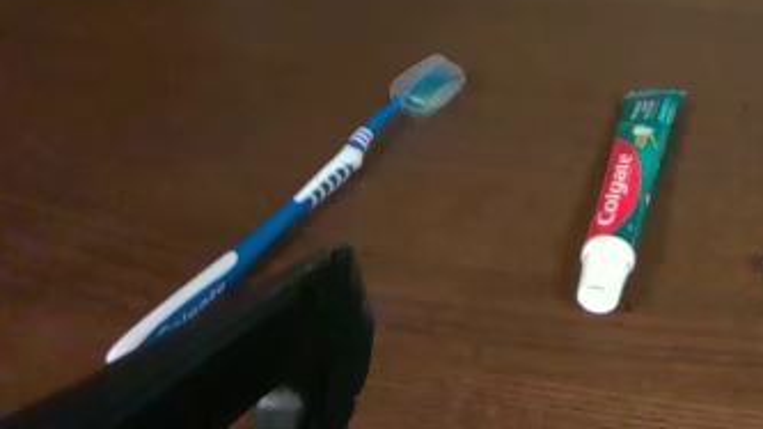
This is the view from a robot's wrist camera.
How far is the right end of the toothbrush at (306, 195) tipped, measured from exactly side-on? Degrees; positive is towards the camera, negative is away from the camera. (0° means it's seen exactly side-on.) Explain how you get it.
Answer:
Ends: right (451, 60); left (118, 370)
Axis, left to right (right, down, forward): x=0.56, y=-0.65, z=0.51
Result: -30
